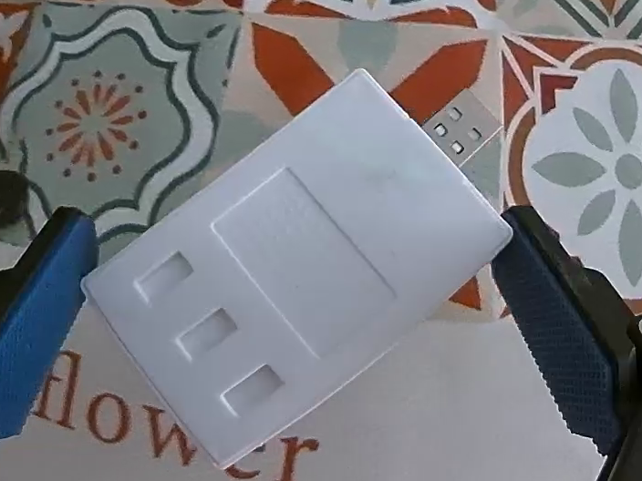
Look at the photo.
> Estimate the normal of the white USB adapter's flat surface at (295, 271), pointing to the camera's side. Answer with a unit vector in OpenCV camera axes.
[-0.01, -0.10, -0.99]
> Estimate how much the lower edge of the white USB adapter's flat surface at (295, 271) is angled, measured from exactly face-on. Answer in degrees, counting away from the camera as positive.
-3
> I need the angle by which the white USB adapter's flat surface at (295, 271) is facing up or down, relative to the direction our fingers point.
up by 39°
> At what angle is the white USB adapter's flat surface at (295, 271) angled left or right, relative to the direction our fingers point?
left by 5°
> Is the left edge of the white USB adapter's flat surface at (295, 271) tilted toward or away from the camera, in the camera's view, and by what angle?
away from the camera by 3°
